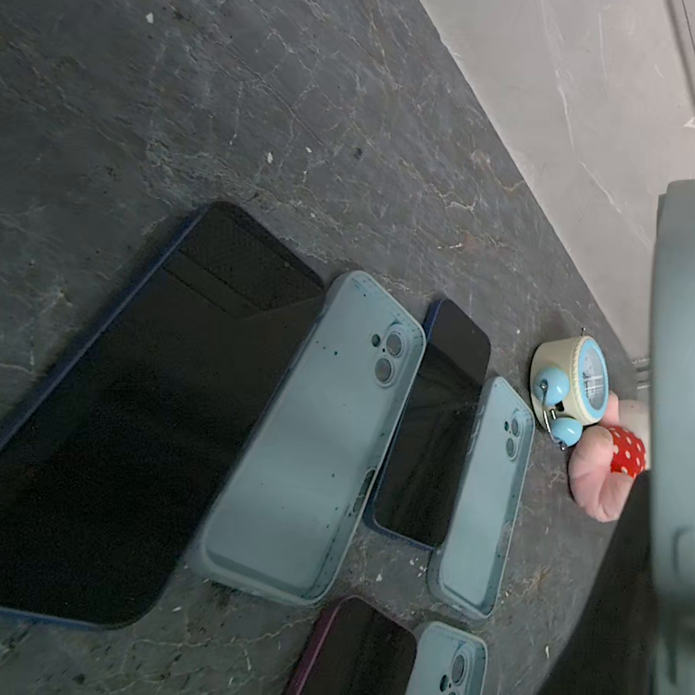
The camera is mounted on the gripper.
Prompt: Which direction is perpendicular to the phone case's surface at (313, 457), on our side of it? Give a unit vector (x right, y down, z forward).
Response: [0.74, -0.12, -0.67]

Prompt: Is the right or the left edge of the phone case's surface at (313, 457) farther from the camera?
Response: the right edge

